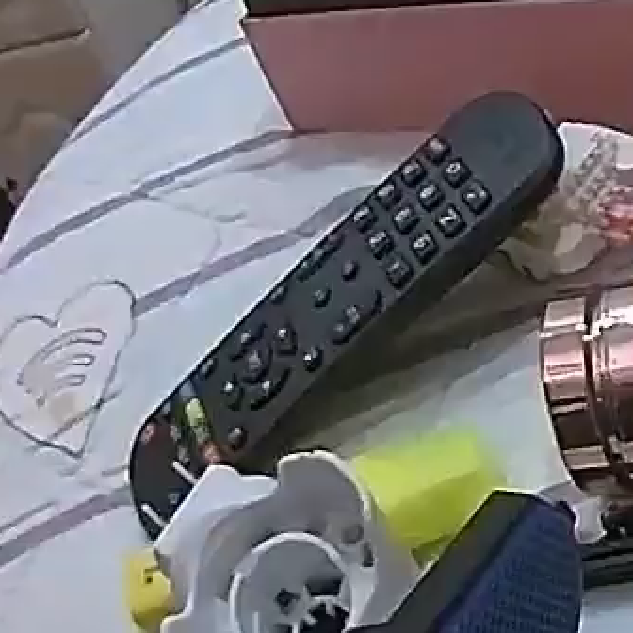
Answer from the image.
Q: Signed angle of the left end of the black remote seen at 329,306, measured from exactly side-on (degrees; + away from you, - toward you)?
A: 12
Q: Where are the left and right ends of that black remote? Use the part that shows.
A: 125,505 and 548,117
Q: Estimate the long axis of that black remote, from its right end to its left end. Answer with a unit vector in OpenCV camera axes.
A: x=-0.75, y=0.63, z=0.20
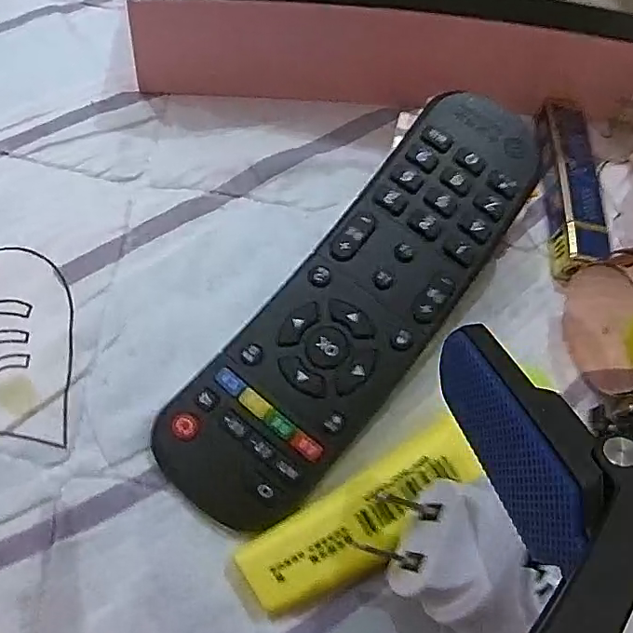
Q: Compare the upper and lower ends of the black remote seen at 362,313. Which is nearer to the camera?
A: lower
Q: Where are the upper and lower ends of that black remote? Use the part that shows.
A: 503,98 and 196,509
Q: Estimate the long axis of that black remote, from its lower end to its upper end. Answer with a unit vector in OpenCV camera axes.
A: x=0.60, y=-0.77, z=0.20
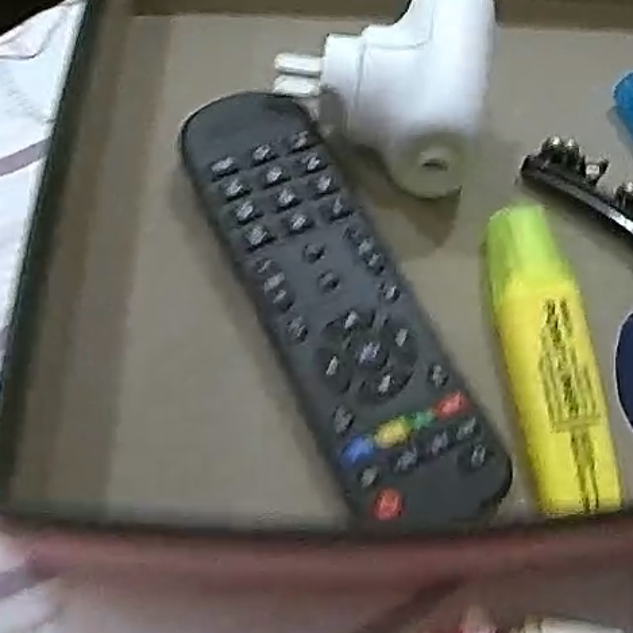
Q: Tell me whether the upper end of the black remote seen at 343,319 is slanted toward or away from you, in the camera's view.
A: away
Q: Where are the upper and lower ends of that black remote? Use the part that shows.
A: 230,92 and 457,543
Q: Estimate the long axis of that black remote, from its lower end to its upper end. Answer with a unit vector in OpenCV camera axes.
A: x=-0.41, y=-0.85, z=0.34
